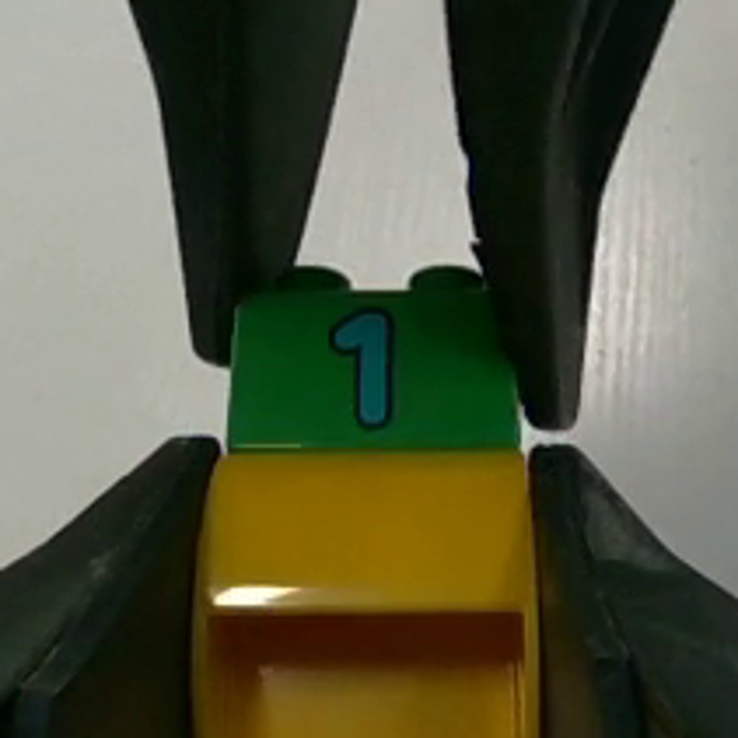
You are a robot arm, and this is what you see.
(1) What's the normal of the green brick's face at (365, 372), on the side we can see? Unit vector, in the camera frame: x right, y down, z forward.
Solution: [-0.06, -0.57, -0.82]
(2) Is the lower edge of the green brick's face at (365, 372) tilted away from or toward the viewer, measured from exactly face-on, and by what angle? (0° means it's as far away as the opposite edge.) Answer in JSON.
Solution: {"direction": "toward", "degrees": 34}
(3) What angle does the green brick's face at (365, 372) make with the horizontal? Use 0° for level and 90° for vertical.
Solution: 14°.
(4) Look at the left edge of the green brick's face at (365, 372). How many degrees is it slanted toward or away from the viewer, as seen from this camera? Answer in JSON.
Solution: {"direction": "away", "degrees": 4}
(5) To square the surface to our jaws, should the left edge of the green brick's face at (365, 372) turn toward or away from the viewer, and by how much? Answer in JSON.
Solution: {"turn": "toward", "degrees": 1}
